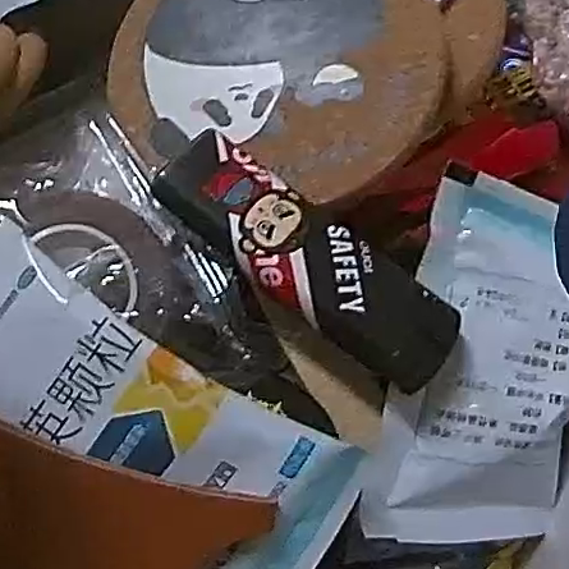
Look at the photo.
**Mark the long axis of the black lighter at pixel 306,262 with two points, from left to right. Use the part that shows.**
175,153 and 441,365

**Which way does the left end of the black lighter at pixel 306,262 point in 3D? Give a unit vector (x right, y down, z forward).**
x=-0.76, y=-0.64, z=0.07

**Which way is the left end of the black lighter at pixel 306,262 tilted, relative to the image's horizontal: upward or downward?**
Up

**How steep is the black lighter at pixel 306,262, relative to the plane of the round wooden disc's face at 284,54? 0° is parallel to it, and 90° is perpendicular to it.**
13 deg

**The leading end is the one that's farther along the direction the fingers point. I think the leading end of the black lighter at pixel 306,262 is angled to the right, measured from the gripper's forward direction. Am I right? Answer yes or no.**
No

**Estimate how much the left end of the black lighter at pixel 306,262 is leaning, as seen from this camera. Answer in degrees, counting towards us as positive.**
-4

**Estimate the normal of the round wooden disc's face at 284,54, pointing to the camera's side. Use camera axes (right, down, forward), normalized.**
x=-0.17, y=-0.24, z=-0.96

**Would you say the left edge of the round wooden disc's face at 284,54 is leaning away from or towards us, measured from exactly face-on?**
Away

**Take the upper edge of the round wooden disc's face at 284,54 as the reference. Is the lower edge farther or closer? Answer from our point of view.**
Closer

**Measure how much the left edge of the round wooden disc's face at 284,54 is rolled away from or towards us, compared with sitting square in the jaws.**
Away by 13 deg

